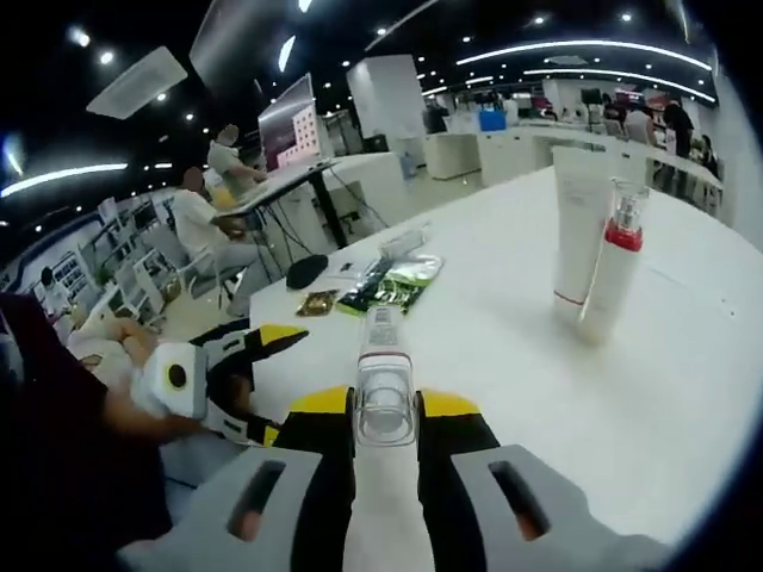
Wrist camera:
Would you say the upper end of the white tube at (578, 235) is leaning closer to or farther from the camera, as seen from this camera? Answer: closer to the camera
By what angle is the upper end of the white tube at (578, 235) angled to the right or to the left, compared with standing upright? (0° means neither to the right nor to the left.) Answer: to the left by 5°
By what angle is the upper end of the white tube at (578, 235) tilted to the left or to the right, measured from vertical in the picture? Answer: to the right by 3°
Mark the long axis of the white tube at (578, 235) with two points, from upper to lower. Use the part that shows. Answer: (575, 147) and (566, 322)
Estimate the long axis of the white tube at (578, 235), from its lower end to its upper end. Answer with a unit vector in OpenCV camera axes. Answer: [-0.25, -0.85, -0.47]
